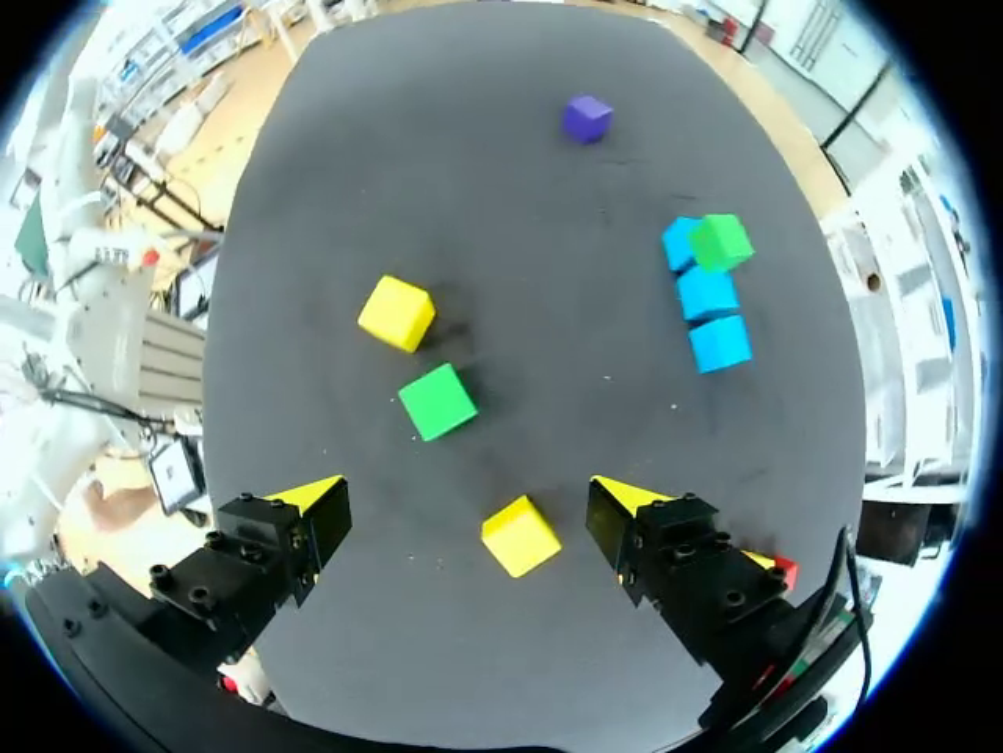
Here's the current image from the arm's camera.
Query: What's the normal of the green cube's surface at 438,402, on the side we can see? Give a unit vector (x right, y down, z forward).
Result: [0.02, -0.13, -0.99]
